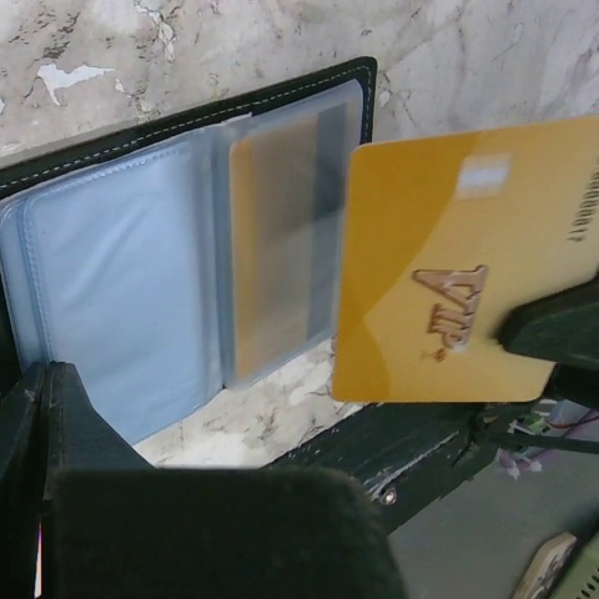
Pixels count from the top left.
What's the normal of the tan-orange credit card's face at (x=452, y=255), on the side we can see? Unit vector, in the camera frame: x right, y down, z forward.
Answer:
(0.08, 0.60, -0.80)
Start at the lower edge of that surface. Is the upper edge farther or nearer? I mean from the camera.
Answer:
nearer
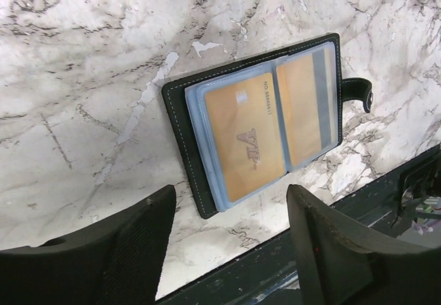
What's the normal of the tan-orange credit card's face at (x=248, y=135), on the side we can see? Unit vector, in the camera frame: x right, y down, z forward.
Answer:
(0.48, 0.28, -0.83)
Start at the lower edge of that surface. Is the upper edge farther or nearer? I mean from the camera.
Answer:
nearer
